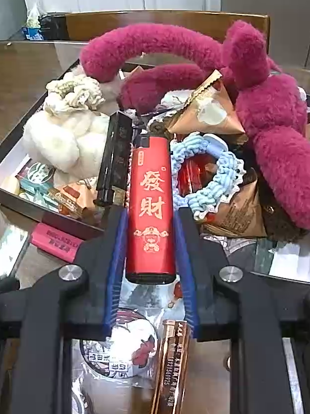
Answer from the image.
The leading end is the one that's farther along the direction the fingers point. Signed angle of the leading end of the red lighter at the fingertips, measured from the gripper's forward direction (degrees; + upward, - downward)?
34

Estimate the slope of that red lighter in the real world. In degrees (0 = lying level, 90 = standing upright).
3 degrees

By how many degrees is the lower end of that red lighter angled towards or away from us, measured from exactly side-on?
29 degrees towards us

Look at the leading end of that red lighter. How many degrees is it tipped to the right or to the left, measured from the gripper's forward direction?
2 degrees to the left

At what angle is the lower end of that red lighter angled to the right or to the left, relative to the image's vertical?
2 degrees to the right

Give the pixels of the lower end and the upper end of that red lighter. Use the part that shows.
(152, 283) and (148, 134)

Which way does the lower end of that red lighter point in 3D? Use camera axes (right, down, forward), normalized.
x=0.04, y=0.89, z=-0.46

